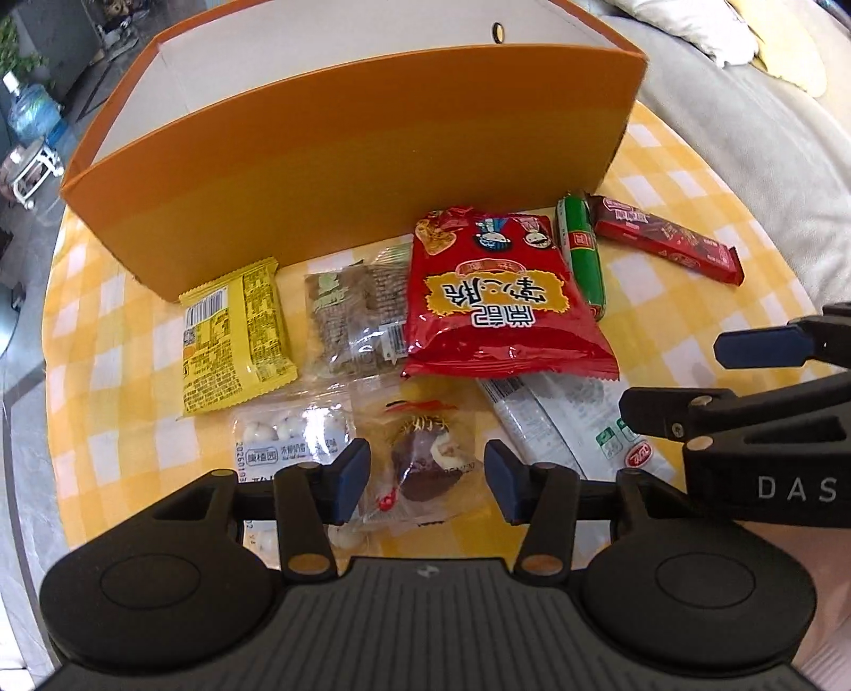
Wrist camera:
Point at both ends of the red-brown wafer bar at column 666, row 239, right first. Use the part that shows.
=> column 745, row 275 and column 584, row 209
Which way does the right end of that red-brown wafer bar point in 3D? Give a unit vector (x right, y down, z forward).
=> [0.97, 0.24, -0.07]
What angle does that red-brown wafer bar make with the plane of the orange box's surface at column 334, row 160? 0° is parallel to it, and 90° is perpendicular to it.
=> 30 degrees
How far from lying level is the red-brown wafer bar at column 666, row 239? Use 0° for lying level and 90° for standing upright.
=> 3 degrees
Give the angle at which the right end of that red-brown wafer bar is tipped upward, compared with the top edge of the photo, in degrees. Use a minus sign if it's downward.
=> -22
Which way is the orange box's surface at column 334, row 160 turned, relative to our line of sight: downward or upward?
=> down
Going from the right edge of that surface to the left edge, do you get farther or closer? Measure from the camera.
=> closer
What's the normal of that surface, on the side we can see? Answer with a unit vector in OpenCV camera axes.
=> [0.26, 0.88, -0.40]
